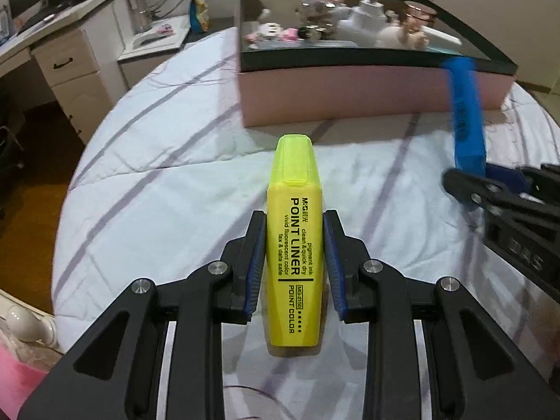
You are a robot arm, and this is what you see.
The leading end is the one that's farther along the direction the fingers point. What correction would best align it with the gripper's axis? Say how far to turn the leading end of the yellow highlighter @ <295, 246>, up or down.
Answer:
turn it 46 degrees down
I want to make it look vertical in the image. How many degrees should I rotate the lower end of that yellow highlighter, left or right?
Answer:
0 degrees
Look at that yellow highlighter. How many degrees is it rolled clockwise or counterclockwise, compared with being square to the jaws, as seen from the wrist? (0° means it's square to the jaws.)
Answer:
1 degree clockwise
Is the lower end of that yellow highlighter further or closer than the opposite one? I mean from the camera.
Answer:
closer
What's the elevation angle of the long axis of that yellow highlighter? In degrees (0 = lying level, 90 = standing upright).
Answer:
13 degrees
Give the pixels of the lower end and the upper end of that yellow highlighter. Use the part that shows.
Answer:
<294, 356> and <296, 134>
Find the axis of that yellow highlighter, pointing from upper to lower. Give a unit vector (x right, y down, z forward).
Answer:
[-0.03, 0.96, -0.27]
